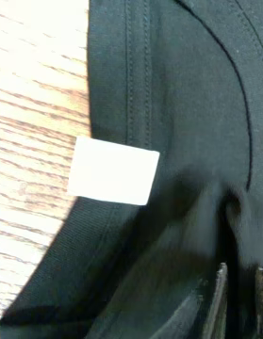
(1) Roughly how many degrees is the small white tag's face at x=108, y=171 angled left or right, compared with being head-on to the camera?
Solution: 18° left
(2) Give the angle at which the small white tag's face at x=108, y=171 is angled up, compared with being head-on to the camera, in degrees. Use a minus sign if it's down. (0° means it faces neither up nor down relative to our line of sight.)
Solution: -3
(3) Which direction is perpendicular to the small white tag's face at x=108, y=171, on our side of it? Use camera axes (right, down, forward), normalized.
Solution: (-0.24, 0.05, -0.97)
